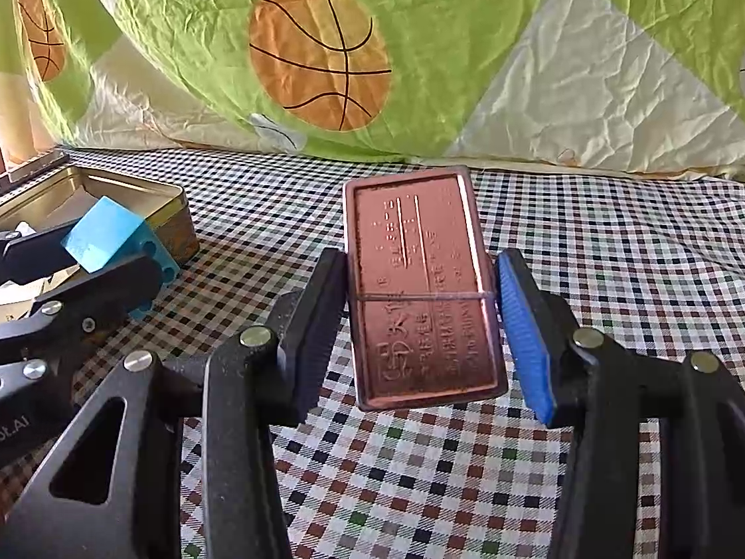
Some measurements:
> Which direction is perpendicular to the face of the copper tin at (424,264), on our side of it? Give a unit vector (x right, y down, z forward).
x=-0.16, y=-0.27, z=-0.95
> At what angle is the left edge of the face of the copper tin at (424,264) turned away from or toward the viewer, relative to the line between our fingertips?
Away from the viewer by 4°.
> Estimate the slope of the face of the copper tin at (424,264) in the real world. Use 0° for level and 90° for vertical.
35°.
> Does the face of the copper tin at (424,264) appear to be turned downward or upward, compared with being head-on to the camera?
Upward.
